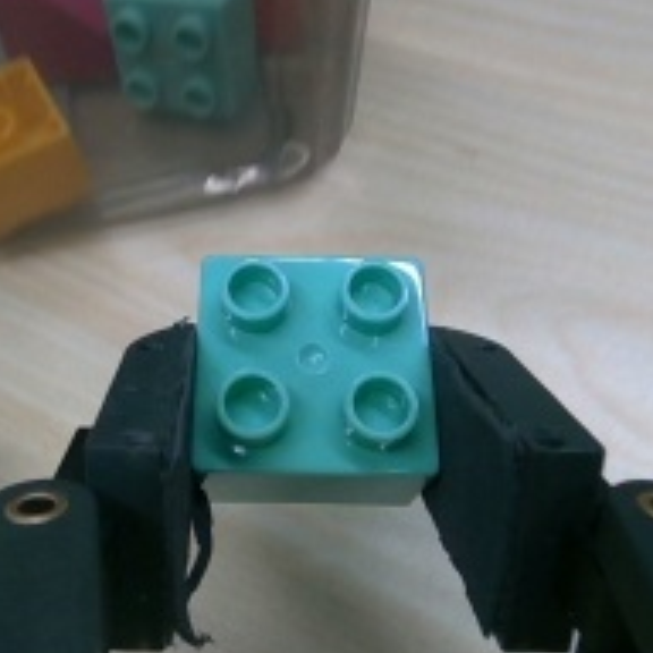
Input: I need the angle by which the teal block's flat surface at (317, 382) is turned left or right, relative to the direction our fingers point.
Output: Left by 6°.
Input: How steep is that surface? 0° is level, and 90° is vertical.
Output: 5°.
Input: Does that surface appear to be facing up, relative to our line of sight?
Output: Yep.
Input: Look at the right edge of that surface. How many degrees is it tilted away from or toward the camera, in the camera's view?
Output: Away by 1°.
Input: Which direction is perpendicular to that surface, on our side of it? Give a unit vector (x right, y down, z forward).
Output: [0.03, -0.48, -0.88]
